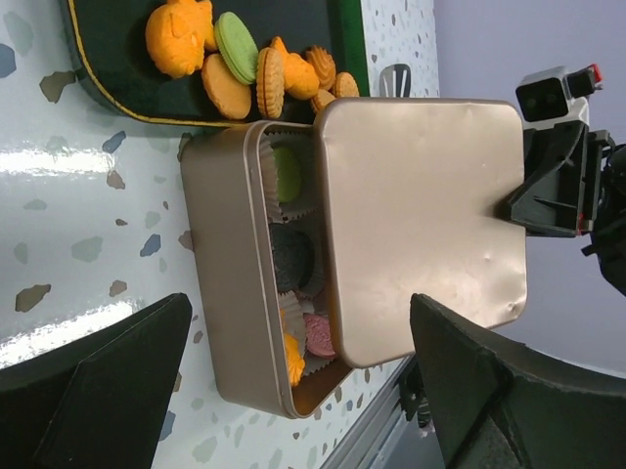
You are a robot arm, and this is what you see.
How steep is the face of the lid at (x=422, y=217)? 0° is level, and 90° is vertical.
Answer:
35 deg
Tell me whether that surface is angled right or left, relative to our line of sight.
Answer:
right
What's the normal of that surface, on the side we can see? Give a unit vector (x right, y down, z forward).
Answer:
(0.38, 0.07, -0.92)
